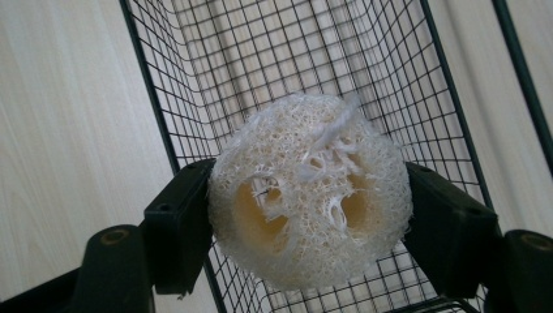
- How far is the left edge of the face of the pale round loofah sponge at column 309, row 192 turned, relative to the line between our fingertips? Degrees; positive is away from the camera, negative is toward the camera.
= 1
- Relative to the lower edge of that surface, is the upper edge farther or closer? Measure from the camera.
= closer
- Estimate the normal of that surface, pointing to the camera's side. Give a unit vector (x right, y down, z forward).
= [-0.02, 0.20, -0.98]
